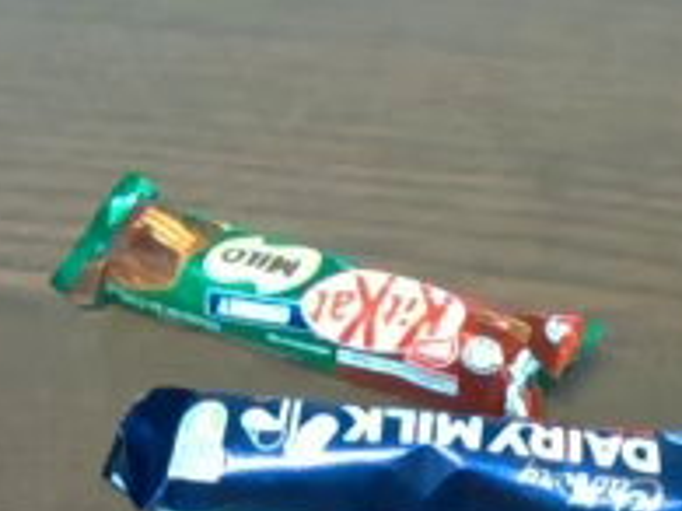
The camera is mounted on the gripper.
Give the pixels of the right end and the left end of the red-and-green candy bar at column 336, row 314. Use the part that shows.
column 580, row 389 and column 67, row 231
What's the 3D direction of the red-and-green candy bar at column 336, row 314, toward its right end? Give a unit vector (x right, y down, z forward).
(0.90, 0.27, -0.33)
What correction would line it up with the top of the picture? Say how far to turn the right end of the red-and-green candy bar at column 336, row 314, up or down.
Turn it 17° up.
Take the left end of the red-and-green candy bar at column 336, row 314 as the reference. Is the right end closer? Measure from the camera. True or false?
True.
